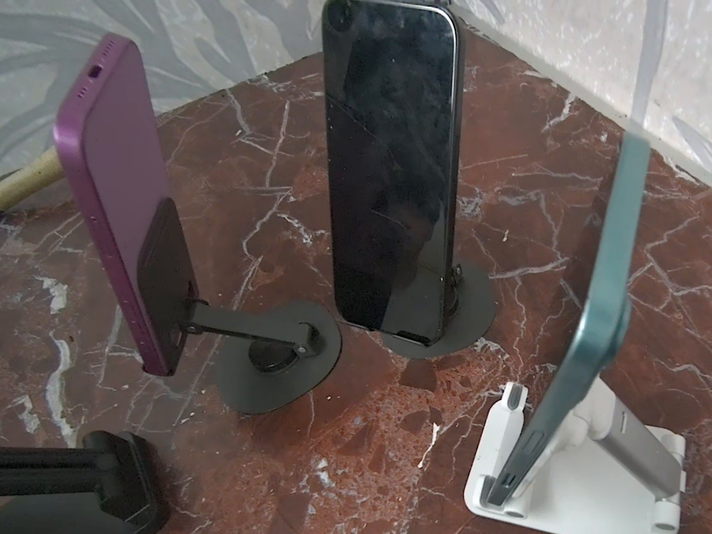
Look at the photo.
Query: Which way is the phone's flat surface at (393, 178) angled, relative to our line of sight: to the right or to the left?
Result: to the left
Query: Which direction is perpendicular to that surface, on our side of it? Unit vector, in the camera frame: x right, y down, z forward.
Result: (-0.61, 0.19, -0.77)
